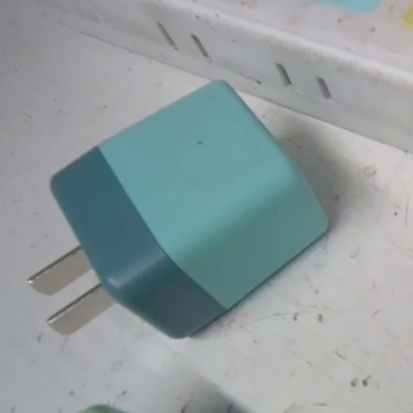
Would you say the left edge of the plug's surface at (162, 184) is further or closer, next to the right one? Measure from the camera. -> Further
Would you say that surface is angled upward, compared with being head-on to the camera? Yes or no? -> Yes
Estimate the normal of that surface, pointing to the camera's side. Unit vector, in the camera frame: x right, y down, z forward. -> (-0.45, -0.55, -0.71)
